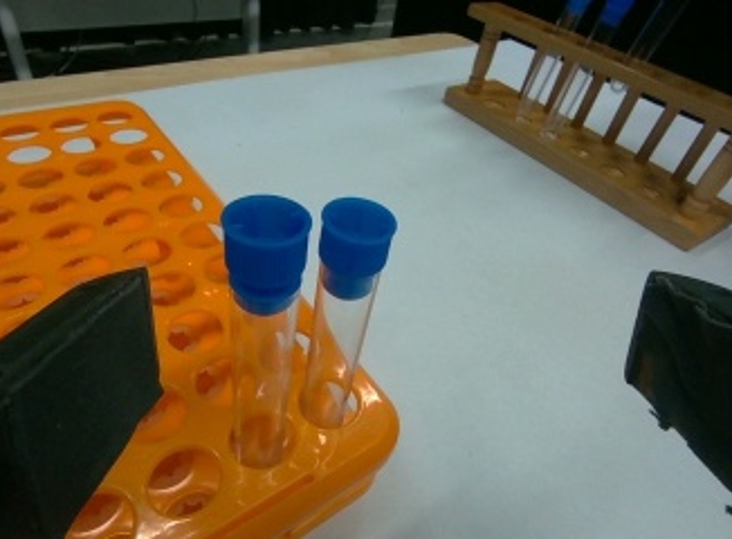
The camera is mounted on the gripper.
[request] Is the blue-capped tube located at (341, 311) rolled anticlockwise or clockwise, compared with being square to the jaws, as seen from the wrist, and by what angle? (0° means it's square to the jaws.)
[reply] clockwise by 8°
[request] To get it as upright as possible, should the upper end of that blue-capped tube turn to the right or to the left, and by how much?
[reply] 0°
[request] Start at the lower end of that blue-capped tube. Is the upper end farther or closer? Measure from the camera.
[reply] closer
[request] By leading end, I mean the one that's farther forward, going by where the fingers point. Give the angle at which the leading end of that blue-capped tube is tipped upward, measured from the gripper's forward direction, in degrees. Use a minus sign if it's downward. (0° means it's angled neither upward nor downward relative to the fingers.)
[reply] -67
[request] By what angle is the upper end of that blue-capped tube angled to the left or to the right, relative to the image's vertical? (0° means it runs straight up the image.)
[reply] to the right by 10°
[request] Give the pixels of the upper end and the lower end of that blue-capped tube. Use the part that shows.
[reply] (362, 198) and (320, 427)
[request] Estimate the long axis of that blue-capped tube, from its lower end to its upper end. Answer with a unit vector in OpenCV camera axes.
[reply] (0.16, -0.75, -0.64)
